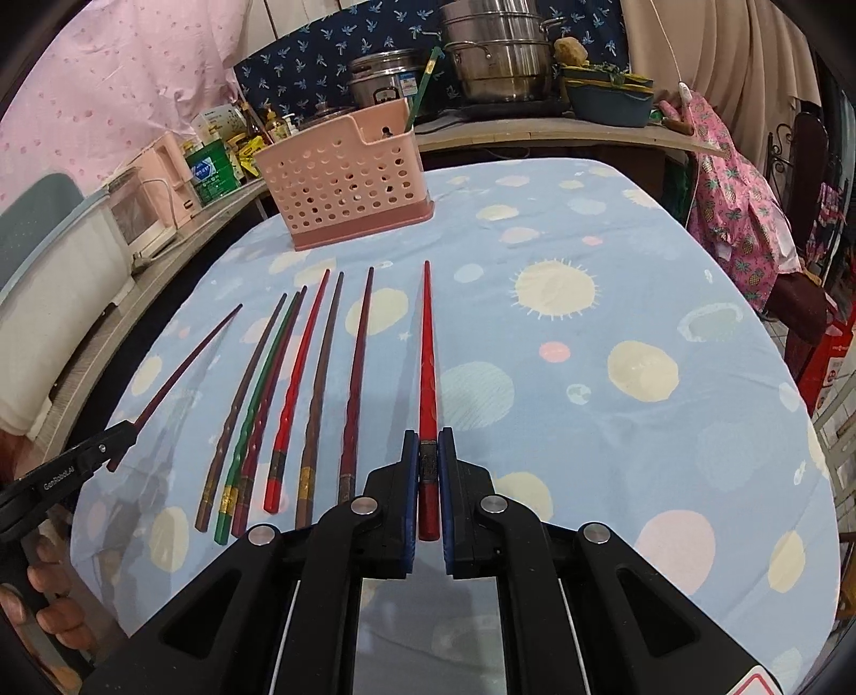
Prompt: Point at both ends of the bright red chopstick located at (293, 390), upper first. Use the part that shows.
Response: (328, 269) and (270, 513)

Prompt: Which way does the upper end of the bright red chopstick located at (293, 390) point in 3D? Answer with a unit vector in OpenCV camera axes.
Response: x=-0.06, y=-0.71, z=0.70

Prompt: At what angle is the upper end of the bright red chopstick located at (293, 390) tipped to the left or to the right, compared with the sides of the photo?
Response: right by 13°

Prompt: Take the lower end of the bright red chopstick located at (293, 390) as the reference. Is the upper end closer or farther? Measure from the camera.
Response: farther

